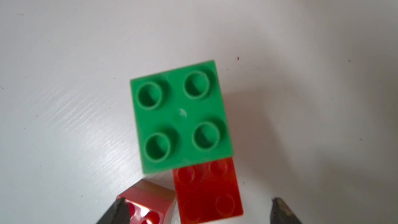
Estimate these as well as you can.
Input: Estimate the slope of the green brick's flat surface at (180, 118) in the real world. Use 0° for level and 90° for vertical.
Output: 3 degrees
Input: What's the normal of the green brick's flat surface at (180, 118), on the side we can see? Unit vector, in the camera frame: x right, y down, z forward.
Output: [-0.06, -0.01, -1.00]
